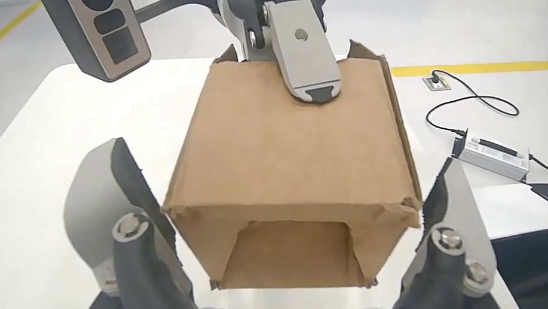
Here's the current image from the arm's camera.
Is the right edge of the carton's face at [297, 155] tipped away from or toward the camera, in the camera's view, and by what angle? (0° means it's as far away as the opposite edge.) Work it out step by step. Normal (right, down, forward): (-0.08, -0.57, -0.82)
Result: Toward by 1°.
